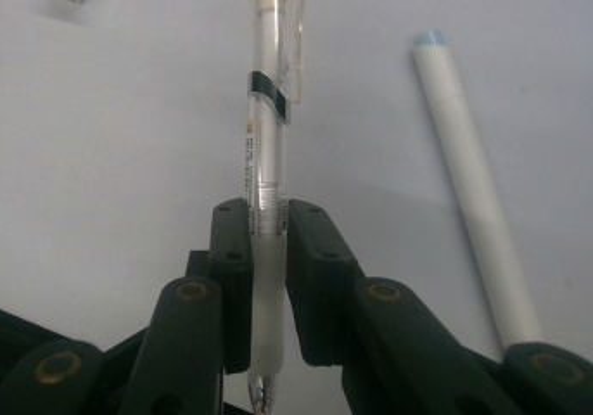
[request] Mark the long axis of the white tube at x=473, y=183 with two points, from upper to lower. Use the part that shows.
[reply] x=426, y=33 and x=524, y=346
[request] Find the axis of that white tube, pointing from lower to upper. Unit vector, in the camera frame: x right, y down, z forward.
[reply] x=-0.28, y=-0.96, z=-0.01
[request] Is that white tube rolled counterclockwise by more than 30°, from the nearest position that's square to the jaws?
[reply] No.
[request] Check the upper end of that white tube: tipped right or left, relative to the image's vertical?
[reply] Left.
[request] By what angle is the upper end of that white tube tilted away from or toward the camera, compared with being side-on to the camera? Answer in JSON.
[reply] {"direction": "toward", "degrees": 4}
